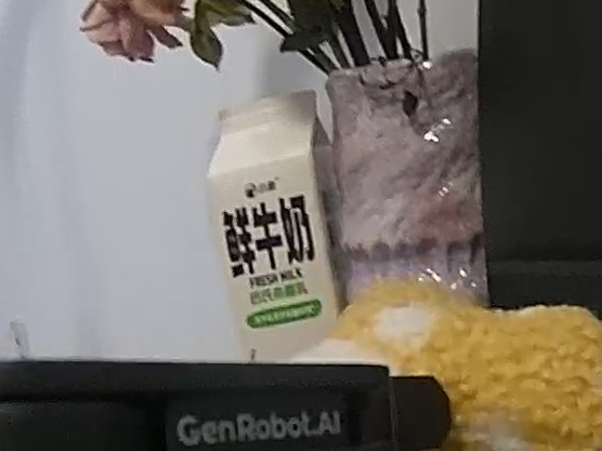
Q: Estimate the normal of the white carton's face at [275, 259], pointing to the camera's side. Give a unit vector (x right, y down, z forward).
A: x=-0.25, y=0.11, z=-0.96
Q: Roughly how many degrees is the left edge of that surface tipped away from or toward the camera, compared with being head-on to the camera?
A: away from the camera by 16 deg
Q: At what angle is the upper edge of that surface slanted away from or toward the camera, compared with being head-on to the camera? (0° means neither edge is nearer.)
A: toward the camera by 9 deg
